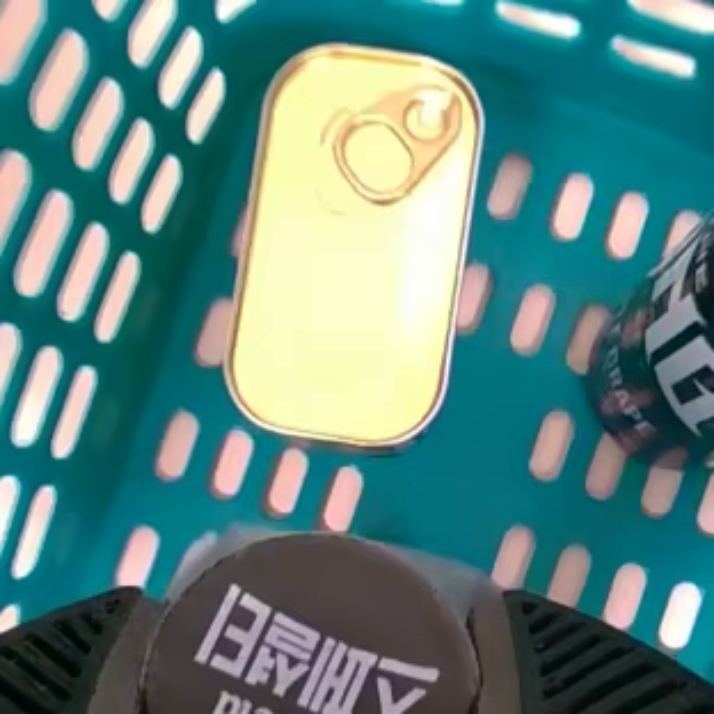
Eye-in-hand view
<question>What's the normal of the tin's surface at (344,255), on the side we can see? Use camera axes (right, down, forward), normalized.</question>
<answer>x=0.00, y=-0.23, z=-0.97</answer>
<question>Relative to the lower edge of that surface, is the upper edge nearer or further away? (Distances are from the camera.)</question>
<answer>Further away.</answer>
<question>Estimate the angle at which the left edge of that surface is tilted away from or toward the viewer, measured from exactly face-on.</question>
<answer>1° away from the viewer.</answer>
